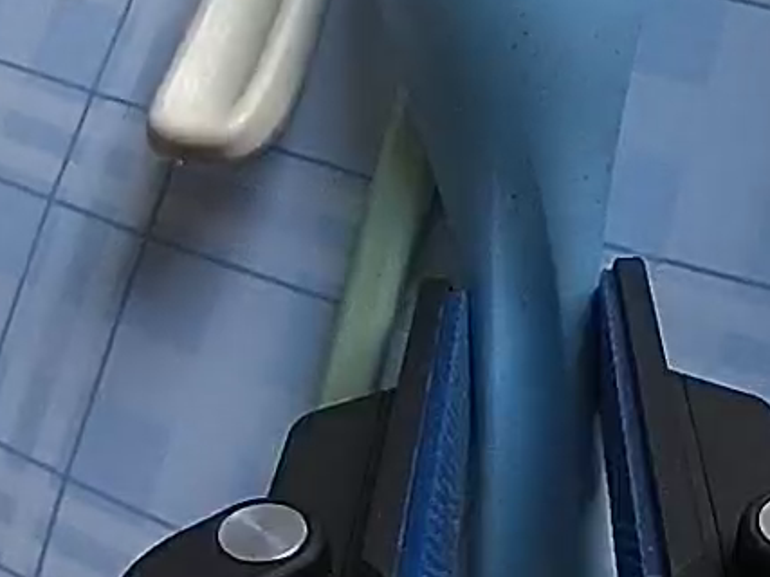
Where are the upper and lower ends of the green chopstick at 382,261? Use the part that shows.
419,114 and 346,409
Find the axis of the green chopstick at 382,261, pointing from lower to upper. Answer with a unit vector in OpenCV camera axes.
(0.24, -0.97, 0.01)
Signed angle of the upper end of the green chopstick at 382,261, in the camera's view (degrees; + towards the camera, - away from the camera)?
-2
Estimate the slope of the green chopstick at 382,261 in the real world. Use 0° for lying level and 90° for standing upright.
4°
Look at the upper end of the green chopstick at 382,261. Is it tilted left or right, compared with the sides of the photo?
right
